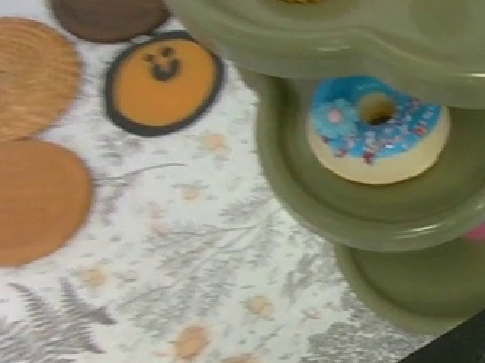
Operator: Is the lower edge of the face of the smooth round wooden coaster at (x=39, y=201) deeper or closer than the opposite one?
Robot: closer
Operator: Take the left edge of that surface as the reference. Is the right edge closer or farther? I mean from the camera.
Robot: closer
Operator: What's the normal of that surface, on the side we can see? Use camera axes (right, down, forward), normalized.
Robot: (-0.35, -0.35, -0.87)
